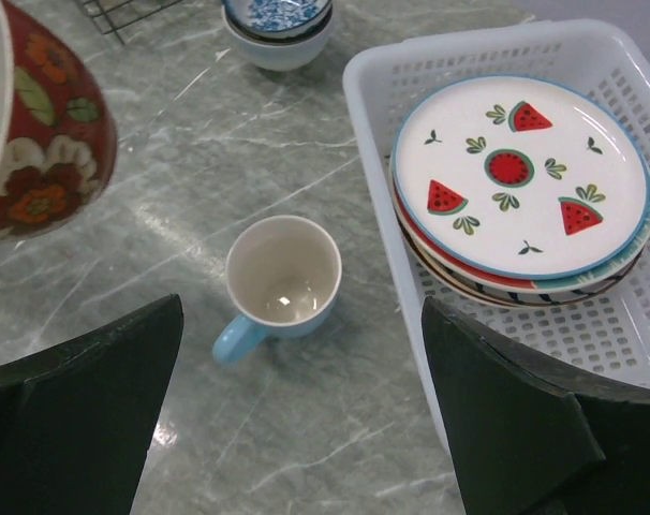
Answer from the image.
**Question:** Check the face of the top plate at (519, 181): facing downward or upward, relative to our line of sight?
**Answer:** up

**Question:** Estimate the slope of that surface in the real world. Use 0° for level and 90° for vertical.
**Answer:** 5 deg

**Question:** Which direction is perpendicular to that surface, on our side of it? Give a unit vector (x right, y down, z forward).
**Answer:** [-0.06, -0.41, -0.91]

